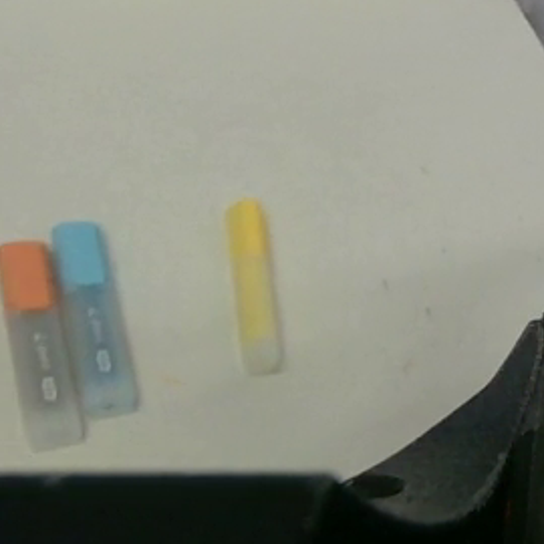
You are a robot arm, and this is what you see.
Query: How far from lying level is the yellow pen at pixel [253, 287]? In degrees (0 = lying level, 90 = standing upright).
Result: 4°
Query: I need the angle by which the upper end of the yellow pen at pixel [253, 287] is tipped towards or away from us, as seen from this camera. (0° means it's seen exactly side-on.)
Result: 24° away from us
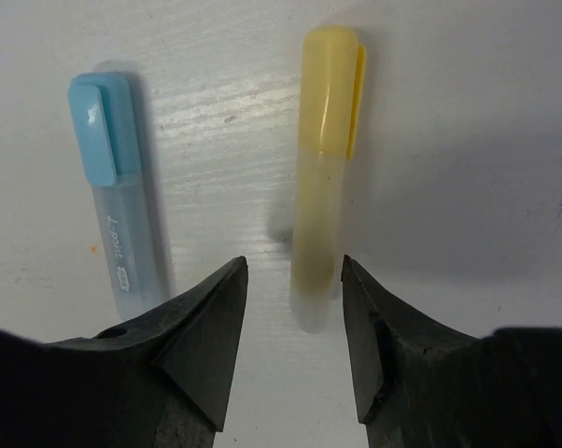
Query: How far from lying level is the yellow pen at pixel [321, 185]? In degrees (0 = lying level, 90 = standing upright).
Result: 2°
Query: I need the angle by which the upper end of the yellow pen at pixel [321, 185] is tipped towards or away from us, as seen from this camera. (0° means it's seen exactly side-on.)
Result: 20° towards us
